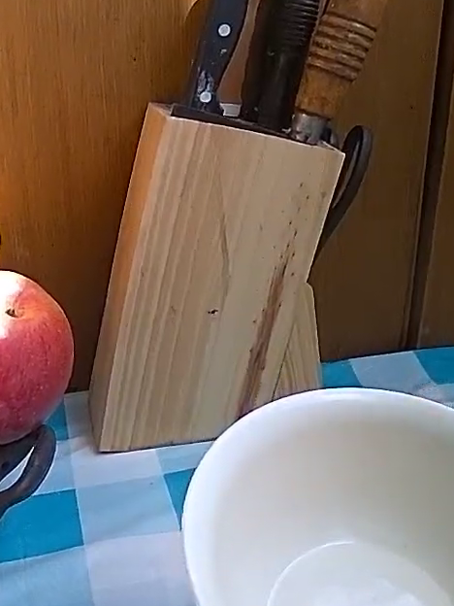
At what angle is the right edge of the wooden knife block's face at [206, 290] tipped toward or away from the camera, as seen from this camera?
13° away
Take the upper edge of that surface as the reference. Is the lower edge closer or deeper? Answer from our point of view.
deeper
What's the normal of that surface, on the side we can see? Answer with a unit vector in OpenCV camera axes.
[0.23, 0.39, -0.89]
